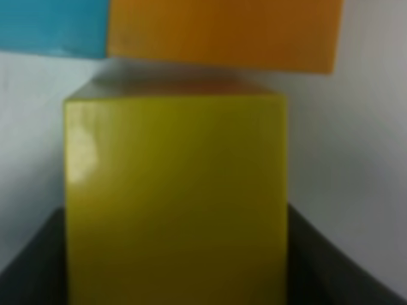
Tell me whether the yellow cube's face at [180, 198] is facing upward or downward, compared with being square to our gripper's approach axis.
upward
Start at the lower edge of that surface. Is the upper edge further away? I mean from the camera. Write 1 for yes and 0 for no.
0
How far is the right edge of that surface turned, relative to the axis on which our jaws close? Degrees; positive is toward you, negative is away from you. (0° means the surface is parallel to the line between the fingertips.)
-1
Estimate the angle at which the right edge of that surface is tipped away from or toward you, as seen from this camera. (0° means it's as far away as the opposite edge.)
5 deg away from me
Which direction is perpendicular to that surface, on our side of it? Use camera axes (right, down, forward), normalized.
x=0.12, y=0.24, z=-0.96
